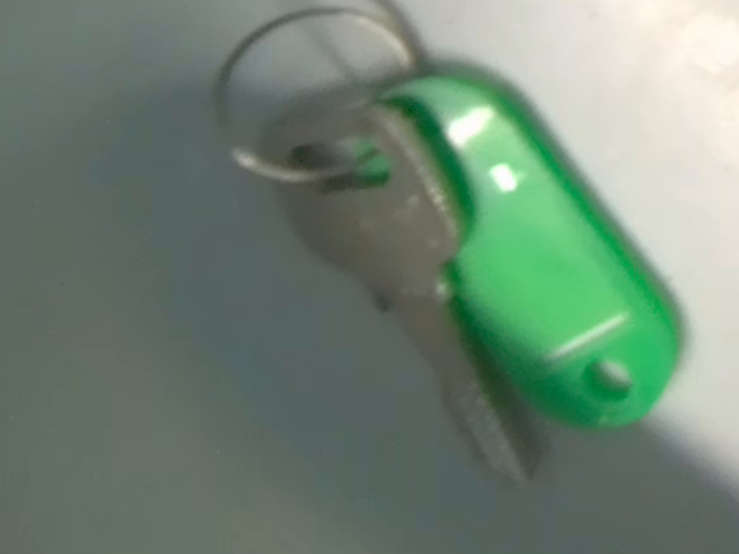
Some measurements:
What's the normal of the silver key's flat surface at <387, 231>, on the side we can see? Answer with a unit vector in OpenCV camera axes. x=-0.40, y=0.62, z=-0.68
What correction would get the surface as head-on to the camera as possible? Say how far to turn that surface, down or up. turn it up by 40 degrees
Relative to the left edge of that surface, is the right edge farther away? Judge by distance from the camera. nope
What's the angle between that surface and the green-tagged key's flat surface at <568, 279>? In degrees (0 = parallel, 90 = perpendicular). 14 degrees
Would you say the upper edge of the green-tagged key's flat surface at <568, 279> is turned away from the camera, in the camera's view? nope
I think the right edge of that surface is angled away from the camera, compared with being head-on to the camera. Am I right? nope
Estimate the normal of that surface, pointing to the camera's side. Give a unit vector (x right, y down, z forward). x=-0.61, y=0.50, z=-0.62
